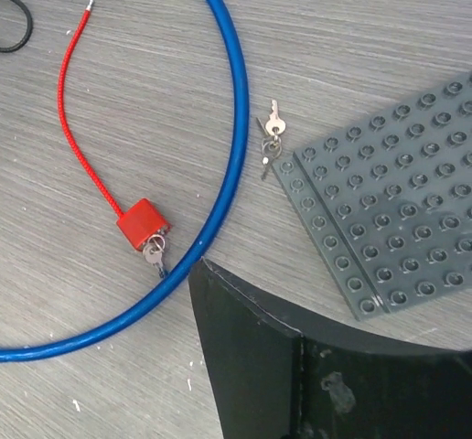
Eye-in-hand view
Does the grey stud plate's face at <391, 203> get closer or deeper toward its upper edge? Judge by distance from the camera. Deeper.
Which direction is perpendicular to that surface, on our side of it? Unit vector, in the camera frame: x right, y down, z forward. x=-0.02, y=-0.23, z=-0.97
